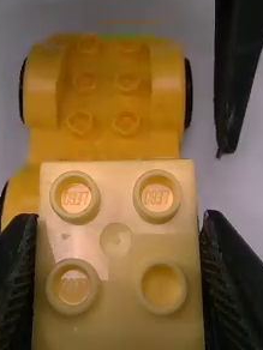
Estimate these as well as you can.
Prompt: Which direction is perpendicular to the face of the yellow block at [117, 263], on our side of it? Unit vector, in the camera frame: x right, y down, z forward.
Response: x=0.04, y=-0.21, z=-0.98

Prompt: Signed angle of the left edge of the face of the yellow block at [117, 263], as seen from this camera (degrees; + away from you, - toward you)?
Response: -1

